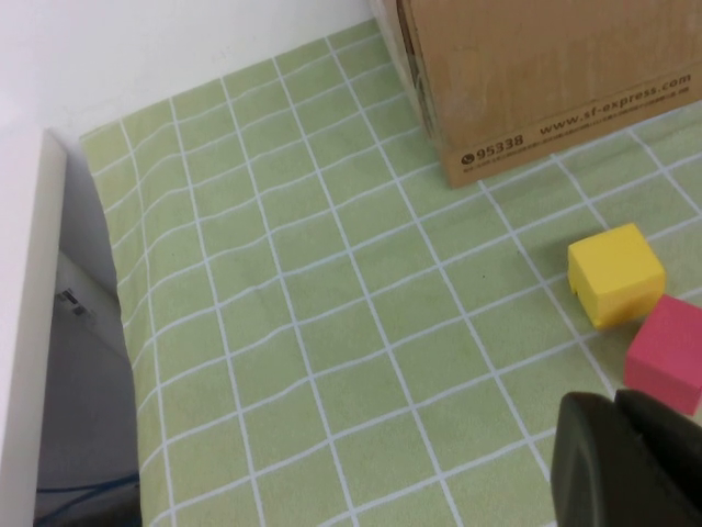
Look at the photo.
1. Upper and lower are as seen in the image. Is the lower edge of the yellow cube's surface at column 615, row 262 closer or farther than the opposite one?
Closer
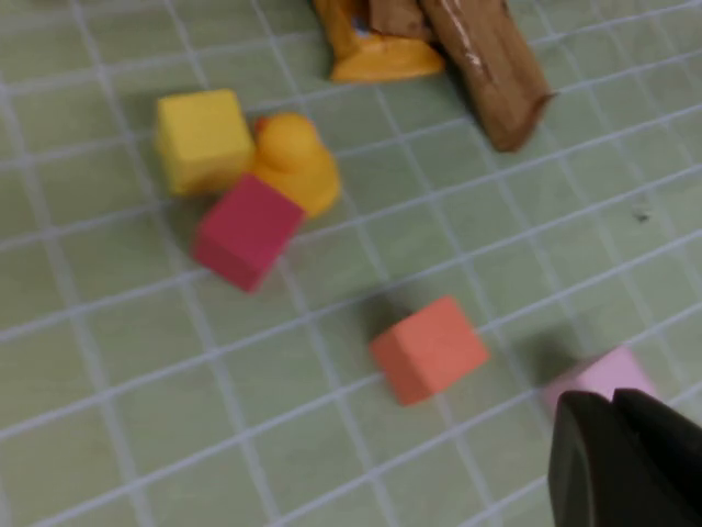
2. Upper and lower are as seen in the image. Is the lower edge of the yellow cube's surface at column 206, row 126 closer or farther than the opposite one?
Closer
